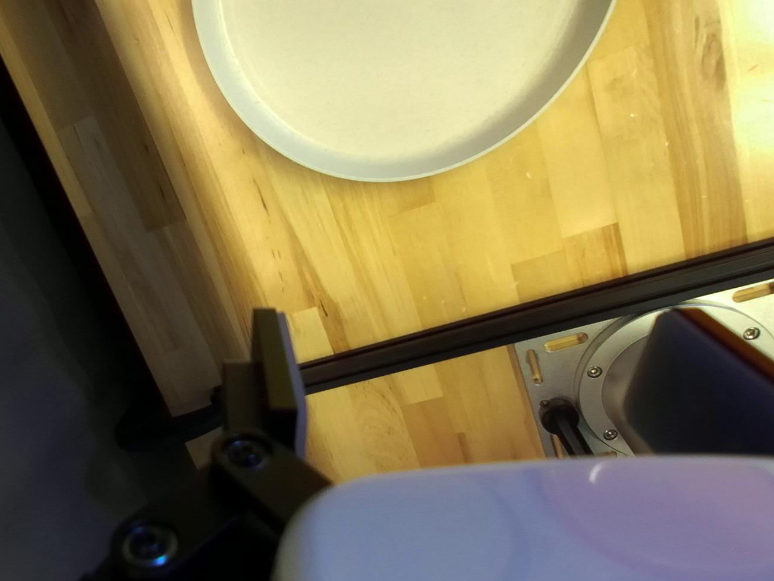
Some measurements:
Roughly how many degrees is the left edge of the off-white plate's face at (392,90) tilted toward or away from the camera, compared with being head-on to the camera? toward the camera by 4°
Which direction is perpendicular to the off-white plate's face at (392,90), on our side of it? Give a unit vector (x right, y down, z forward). (0.07, 0.34, -0.94)
